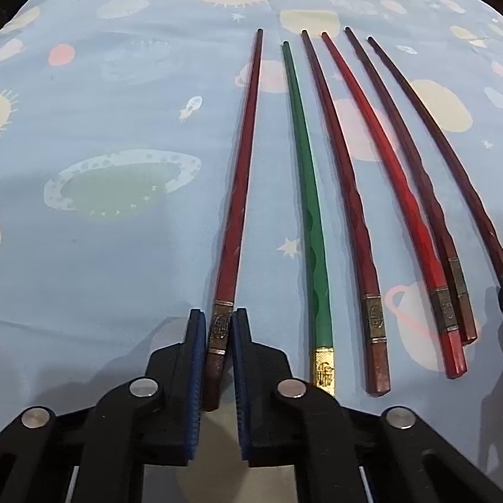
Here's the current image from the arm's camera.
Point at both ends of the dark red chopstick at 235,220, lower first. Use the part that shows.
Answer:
207,410 and 260,29
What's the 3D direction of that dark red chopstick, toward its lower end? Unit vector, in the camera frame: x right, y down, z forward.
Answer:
(-0.10, 0.89, -0.44)
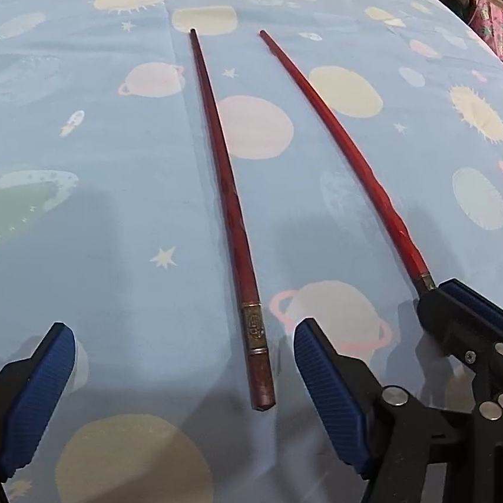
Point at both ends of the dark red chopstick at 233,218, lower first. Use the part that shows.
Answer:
265,410 and 192,29
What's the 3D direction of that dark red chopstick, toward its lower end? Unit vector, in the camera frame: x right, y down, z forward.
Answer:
(0.18, 0.88, -0.43)
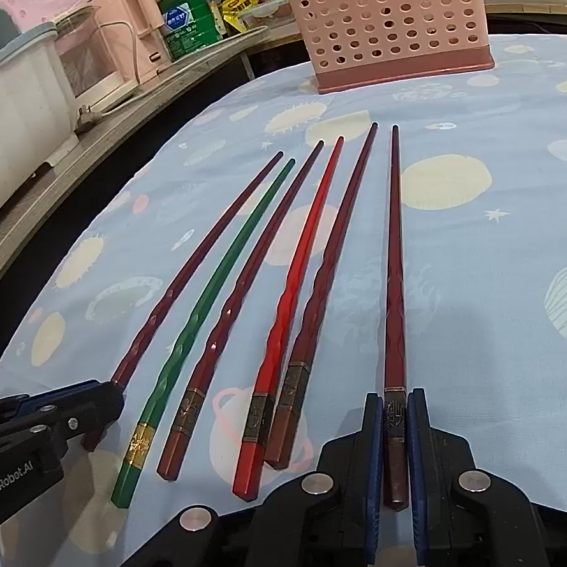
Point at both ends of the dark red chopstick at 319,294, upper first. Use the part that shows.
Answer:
375,123 and 274,468
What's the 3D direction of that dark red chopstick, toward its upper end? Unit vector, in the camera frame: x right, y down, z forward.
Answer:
(0.28, -0.74, 0.61)
